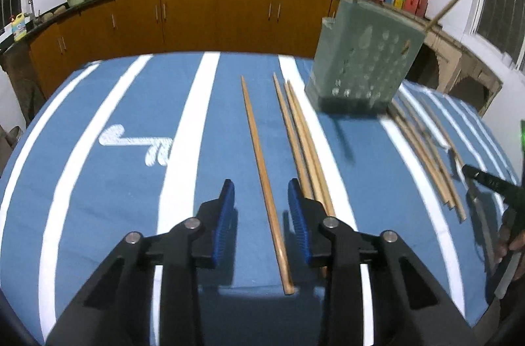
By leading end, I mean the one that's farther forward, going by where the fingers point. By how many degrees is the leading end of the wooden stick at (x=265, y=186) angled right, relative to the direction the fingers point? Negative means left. -12
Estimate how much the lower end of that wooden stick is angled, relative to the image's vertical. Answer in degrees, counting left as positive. -12
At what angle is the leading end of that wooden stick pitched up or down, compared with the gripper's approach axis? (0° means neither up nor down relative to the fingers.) up by 31°
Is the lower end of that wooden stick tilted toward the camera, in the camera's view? yes
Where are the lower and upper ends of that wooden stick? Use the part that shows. (x=290, y=294) and (x=242, y=76)
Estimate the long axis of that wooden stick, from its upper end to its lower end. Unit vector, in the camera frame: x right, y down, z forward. [0.18, 0.83, -0.53]
